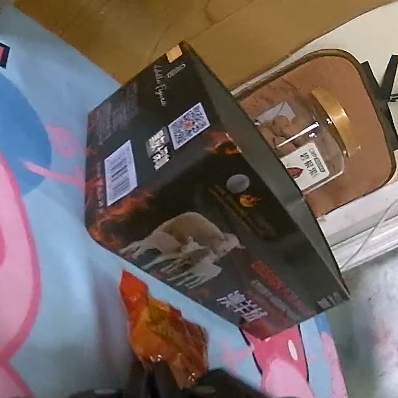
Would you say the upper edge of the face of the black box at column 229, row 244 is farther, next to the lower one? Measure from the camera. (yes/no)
no
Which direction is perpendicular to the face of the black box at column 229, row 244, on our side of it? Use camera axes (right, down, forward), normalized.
x=0.19, y=0.67, z=-0.71
